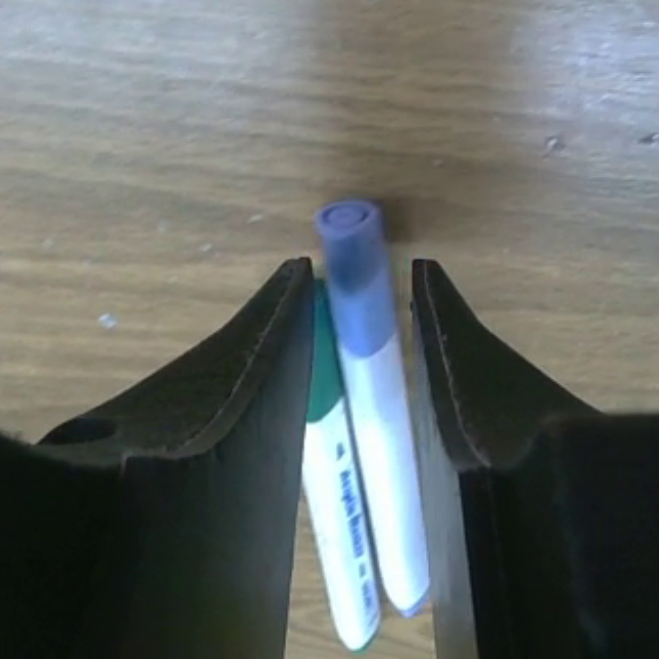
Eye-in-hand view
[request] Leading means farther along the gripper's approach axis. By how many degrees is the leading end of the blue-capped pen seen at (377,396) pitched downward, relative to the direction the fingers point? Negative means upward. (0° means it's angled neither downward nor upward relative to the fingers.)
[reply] -69
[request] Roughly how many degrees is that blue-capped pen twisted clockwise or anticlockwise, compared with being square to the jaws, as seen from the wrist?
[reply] 6° anticlockwise
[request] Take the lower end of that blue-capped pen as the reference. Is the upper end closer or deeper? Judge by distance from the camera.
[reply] Closer
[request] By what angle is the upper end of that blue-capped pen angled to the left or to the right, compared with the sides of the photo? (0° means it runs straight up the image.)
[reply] 9° to the left
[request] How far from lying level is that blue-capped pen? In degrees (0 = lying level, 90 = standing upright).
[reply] 1°
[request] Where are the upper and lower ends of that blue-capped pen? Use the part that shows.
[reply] (346,201) and (411,615)
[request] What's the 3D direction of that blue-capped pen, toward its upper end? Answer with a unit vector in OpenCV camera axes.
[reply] (-0.15, -0.77, -0.62)
